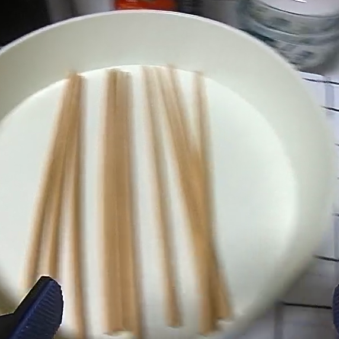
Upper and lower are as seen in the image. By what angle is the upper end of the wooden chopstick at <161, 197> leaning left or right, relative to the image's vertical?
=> 6° left
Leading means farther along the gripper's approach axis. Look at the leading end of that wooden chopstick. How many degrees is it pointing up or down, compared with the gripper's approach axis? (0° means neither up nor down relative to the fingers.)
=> 41° up
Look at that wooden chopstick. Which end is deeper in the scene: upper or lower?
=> upper
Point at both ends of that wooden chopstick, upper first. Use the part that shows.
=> <150, 66> and <175, 327>
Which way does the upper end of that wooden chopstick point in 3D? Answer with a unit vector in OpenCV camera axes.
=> x=-0.09, y=-0.80, z=0.59
